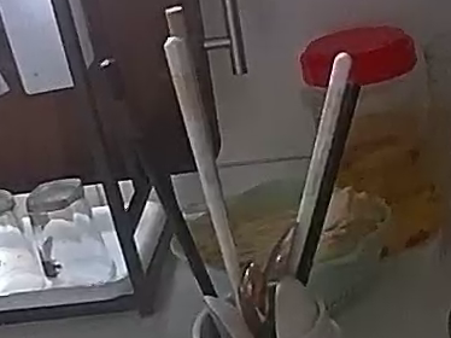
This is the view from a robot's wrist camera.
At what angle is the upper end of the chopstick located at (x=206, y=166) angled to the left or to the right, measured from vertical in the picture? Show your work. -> Ends: upper (x=172, y=36); lower (x=240, y=296)
Result: 15 degrees left
